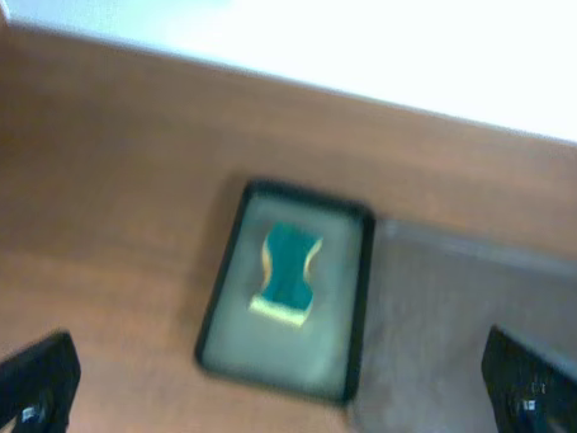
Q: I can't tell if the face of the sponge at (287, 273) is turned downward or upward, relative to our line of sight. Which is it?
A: Up
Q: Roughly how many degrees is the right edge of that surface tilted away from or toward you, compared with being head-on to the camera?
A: 8 deg away
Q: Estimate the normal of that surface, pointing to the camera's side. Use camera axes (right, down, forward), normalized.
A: x=0.14, y=-0.49, z=-0.86
